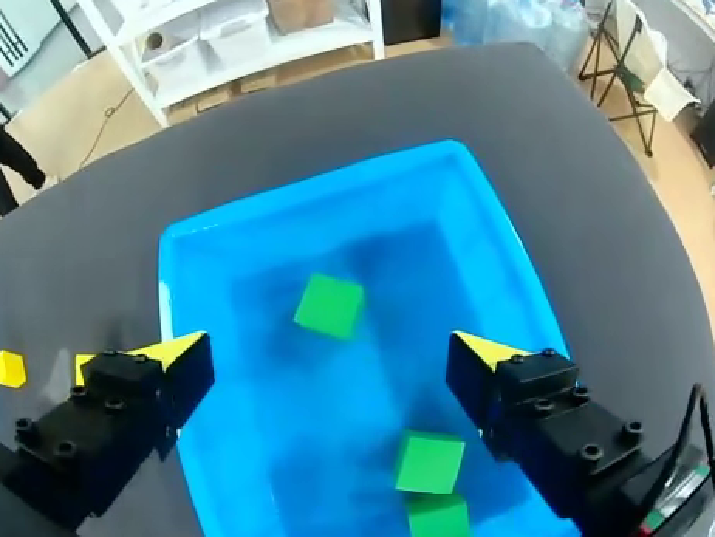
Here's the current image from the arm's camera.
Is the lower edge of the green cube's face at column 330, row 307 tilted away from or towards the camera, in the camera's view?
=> Towards.
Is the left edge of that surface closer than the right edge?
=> No.
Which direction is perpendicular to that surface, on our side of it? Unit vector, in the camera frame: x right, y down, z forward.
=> [-0.07, -0.33, -0.94]
